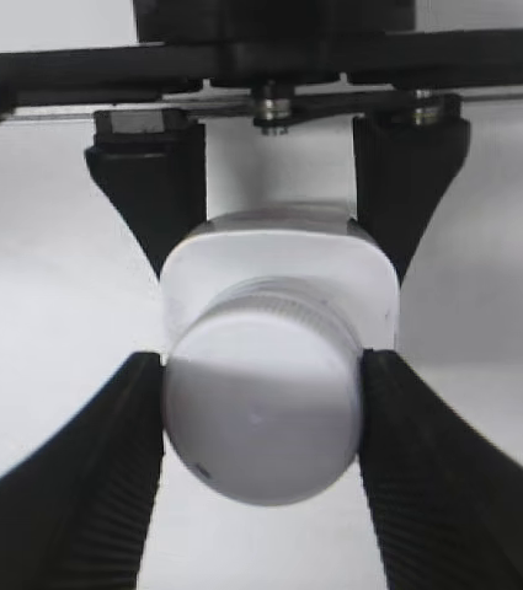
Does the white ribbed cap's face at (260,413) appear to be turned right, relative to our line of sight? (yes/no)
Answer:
no
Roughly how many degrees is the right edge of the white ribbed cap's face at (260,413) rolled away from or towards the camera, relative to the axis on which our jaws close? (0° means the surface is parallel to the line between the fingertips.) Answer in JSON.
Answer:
{"direction": "towards", "degrees": 11}
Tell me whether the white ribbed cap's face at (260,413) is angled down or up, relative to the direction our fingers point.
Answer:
up
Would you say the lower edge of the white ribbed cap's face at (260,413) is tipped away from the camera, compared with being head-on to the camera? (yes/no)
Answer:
yes
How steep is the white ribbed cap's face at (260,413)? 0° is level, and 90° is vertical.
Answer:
9°
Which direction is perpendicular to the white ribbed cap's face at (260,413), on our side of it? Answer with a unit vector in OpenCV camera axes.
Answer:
(-0.17, 0.23, -0.96)
